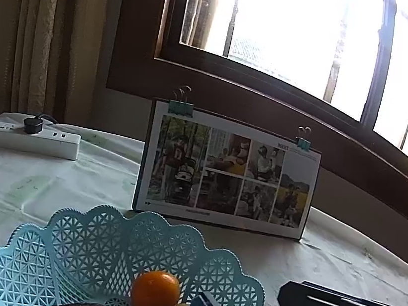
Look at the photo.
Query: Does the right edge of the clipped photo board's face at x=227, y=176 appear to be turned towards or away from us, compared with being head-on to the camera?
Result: away
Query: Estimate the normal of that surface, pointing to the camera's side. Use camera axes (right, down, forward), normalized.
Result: (0.40, 0.09, -0.91)
